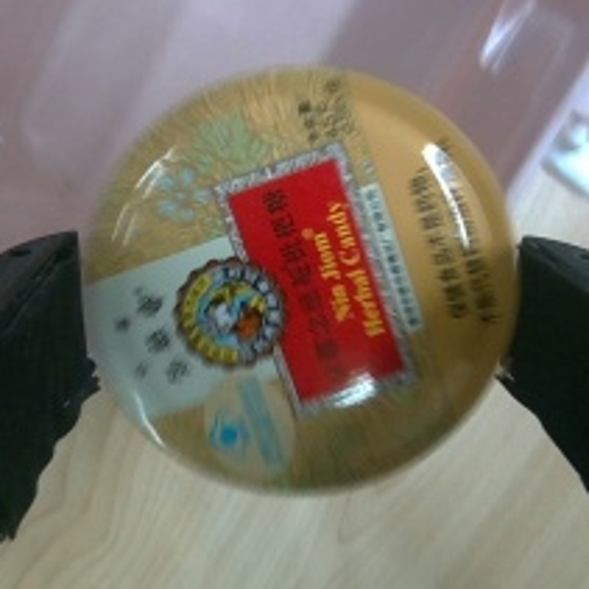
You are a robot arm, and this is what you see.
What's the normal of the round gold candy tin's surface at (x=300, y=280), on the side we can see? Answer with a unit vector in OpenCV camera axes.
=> [0.05, 0.17, -0.98]
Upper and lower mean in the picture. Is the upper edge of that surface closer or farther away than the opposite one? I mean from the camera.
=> closer
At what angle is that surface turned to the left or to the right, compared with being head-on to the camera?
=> 4° right
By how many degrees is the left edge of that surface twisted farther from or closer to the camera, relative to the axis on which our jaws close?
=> 2° farther
